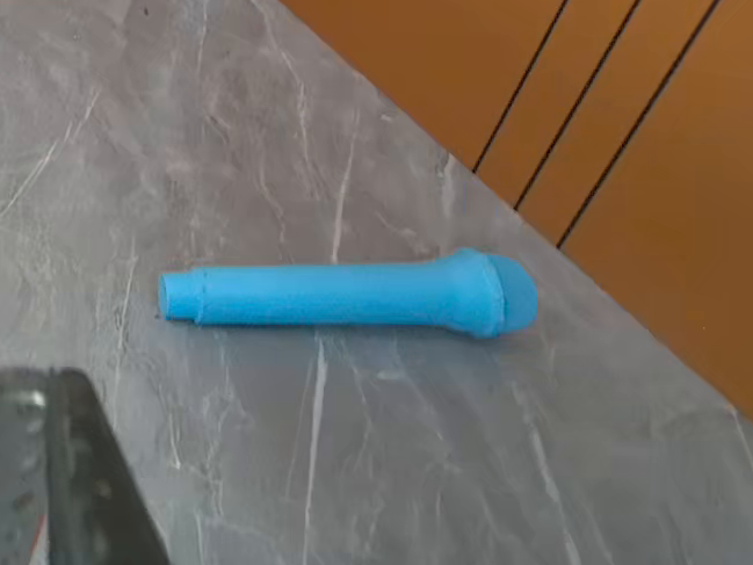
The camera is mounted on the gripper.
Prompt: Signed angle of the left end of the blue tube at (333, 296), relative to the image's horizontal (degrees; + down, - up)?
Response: 1

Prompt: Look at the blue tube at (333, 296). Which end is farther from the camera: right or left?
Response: Right.

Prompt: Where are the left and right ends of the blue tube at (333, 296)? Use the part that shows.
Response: (159, 299) and (536, 293)

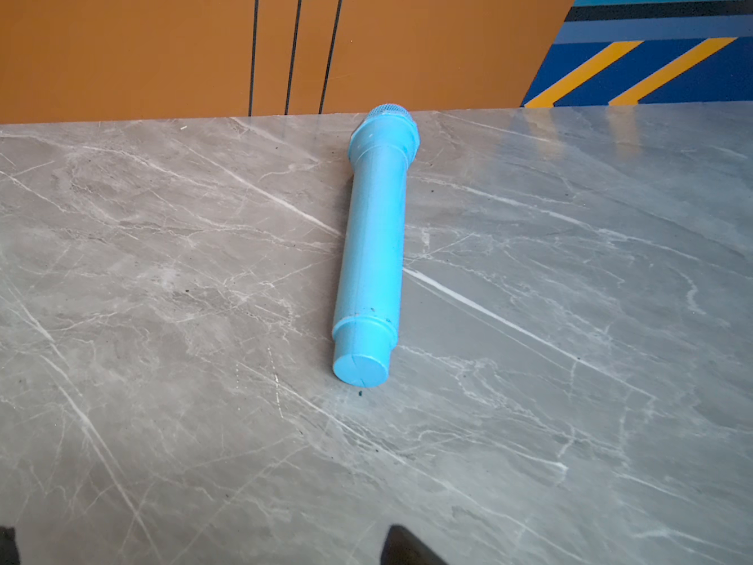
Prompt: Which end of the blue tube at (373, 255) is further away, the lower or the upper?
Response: Upper.

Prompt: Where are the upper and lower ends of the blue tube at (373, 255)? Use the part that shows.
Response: (386, 104) and (361, 387)

